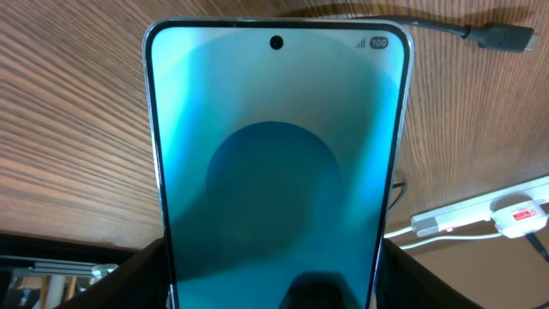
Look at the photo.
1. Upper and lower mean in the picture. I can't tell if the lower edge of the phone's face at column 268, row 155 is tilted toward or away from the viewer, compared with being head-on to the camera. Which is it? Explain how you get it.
Normal (right, down, forward): (-0.02, 0.39, -0.92)
Result: away
